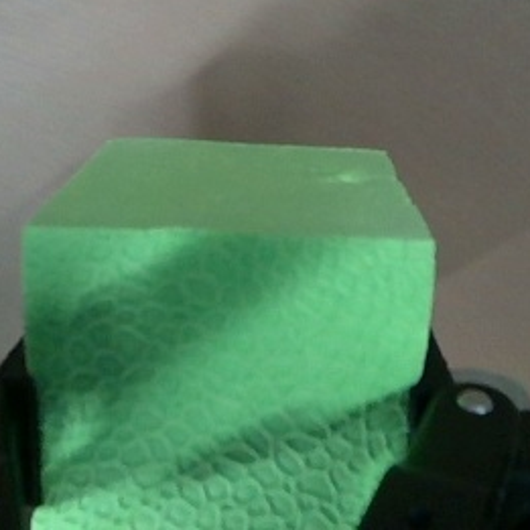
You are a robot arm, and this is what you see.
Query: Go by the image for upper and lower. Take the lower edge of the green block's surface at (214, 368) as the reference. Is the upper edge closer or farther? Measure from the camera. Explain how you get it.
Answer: Normal (right, down, forward): x=-0.03, y=0.36, z=-0.93
Result: Closer
